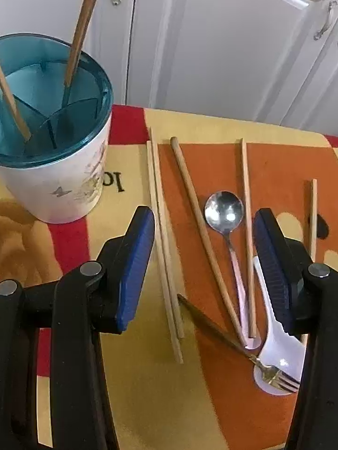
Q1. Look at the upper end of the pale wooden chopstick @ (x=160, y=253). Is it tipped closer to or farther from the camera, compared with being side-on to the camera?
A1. farther

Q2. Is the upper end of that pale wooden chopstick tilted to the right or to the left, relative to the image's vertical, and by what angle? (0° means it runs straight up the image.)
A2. 8 deg left

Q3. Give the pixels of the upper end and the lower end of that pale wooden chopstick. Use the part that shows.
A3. (x=148, y=140) and (x=178, y=364)

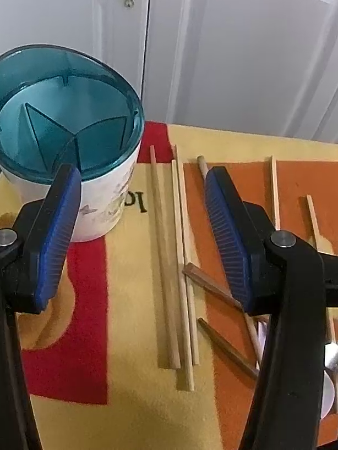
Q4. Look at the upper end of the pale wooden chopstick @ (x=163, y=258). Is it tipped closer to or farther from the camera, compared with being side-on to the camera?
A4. farther

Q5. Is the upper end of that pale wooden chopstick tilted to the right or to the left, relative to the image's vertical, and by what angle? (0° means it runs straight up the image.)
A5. 6 deg left

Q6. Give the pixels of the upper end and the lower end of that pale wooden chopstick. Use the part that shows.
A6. (x=152, y=146) and (x=174, y=369)

